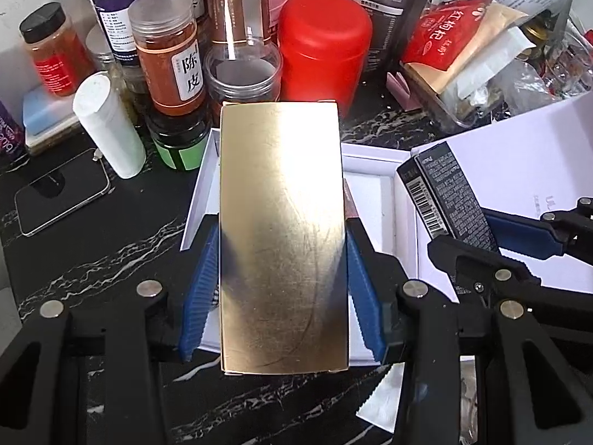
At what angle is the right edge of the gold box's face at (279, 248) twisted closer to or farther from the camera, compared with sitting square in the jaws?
0 degrees
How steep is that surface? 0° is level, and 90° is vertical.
17 degrees
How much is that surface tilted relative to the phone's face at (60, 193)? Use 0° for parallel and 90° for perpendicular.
17 degrees
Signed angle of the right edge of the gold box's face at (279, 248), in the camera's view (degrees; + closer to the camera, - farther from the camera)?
-1
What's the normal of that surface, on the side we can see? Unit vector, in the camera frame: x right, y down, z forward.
[0.06, -0.04, -1.00]
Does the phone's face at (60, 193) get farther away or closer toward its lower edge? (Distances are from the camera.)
Closer
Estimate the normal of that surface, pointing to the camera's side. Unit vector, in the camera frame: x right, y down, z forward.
[0.08, -0.33, -0.94]
